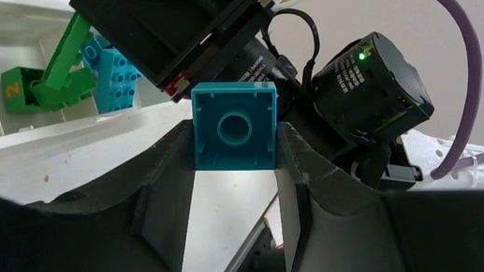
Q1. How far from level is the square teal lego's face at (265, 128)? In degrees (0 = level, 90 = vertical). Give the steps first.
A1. Normal (right, down, forward): x=-0.04, y=0.26, z=-0.96
Up: x=0.89, y=-0.26, z=-0.37
Result: 75°

